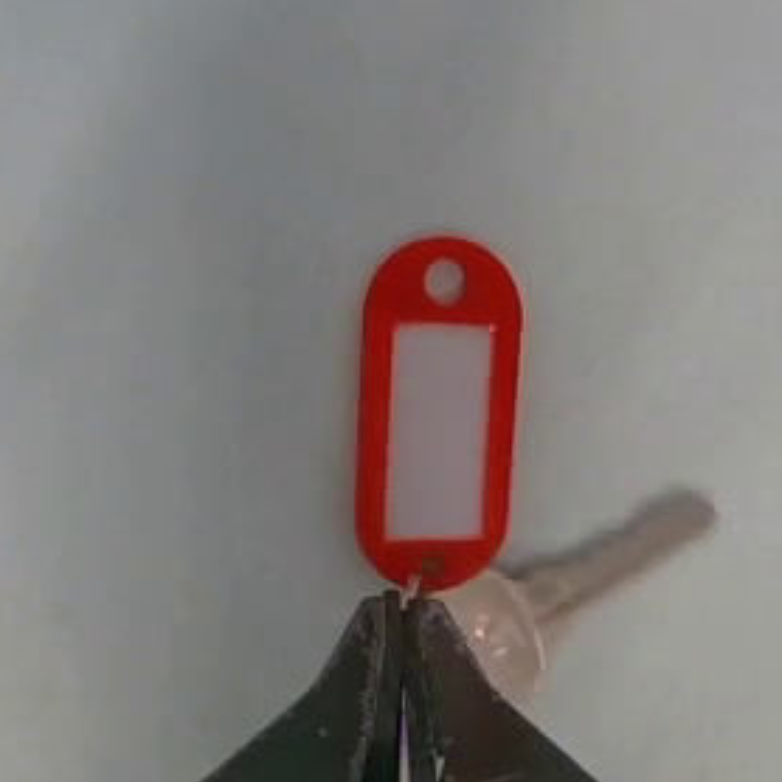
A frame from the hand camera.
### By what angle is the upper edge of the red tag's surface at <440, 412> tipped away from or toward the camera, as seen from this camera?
toward by 10°

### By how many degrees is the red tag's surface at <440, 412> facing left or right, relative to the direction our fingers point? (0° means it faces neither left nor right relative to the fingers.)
right by 19°

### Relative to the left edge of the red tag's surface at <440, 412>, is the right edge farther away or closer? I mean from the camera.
farther away

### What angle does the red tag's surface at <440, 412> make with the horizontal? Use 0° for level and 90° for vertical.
1°

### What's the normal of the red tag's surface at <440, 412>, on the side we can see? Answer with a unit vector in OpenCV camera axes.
[0.24, 0.14, -0.96]

